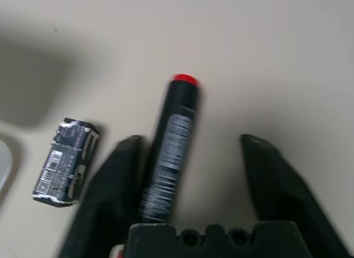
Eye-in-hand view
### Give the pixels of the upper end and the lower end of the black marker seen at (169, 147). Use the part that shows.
(188, 75) and (149, 223)

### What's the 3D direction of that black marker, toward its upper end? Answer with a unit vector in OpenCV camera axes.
x=0.24, y=-0.92, z=0.32

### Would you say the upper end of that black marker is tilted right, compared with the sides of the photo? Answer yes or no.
Yes

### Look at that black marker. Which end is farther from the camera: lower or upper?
The upper end

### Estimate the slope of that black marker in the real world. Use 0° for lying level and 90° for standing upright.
4°

